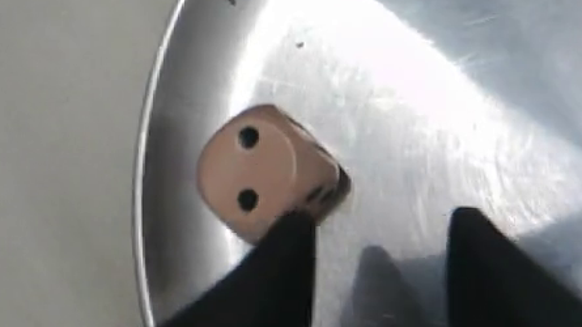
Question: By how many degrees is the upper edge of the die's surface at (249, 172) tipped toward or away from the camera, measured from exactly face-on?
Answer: 8 degrees away

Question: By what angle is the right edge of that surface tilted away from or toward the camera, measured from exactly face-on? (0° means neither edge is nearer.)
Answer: 23 degrees toward

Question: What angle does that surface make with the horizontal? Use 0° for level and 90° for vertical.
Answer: 1 degree

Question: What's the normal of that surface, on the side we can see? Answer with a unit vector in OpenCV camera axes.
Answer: x=-0.34, y=-0.14, z=-0.93

